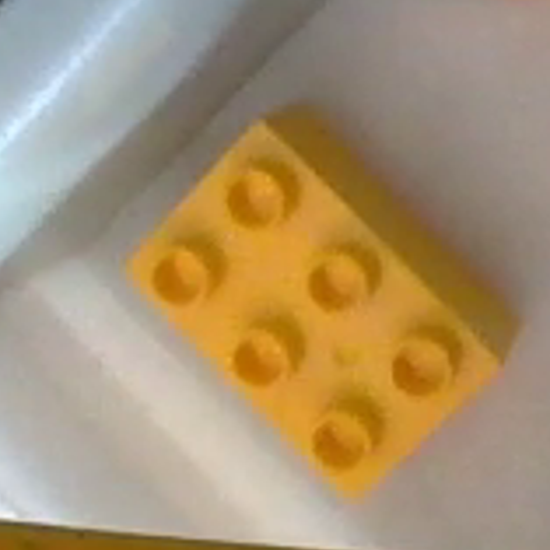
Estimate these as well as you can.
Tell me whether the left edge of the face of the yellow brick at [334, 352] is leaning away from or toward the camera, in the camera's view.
away
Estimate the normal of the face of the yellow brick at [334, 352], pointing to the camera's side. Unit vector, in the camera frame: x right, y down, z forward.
x=-0.24, y=0.27, z=-0.93
